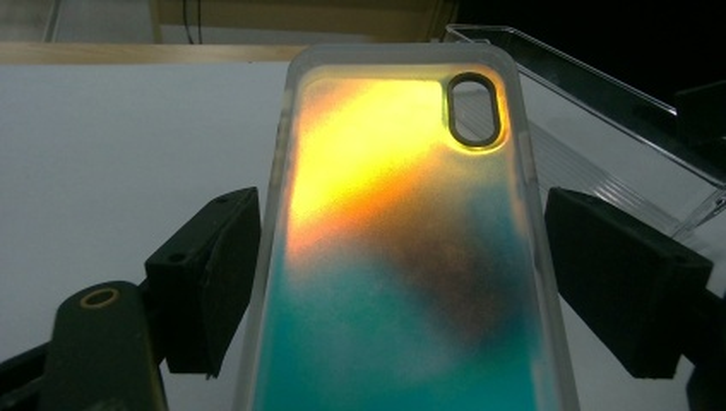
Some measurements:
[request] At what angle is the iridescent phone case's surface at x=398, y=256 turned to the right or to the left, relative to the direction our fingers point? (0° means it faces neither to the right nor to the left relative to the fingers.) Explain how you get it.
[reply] Normal (right, down, forward): (-0.04, -0.41, -0.91)
Fingers: (0.00, -0.32, 0.95)
Result: To the left by 3 degrees.
